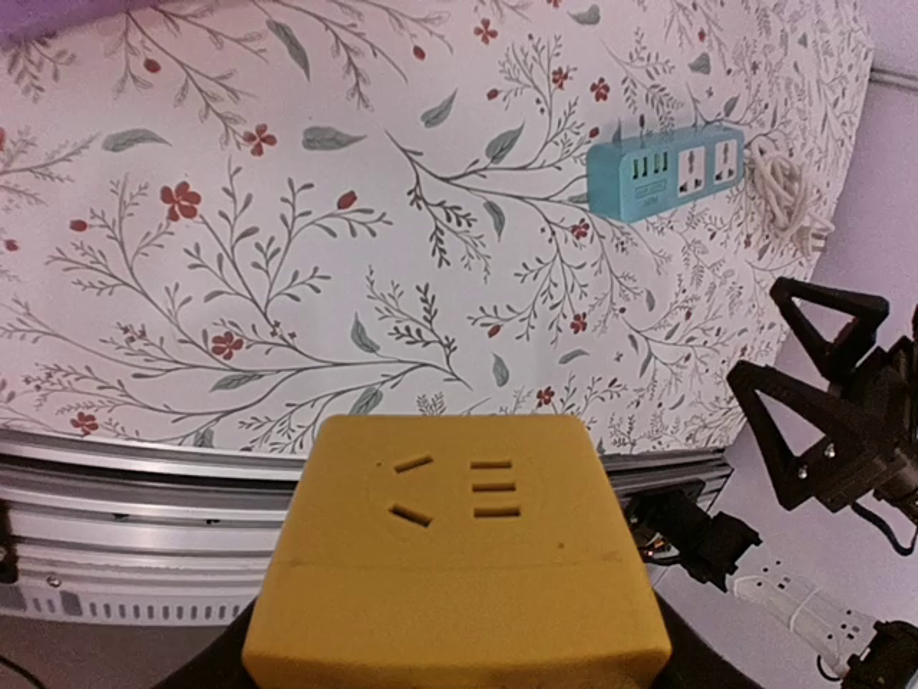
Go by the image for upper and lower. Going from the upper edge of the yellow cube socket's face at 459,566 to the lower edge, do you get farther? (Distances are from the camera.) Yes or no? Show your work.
Normal (right, down, forward): x=0.05, y=-0.90, z=-0.43
Result: No
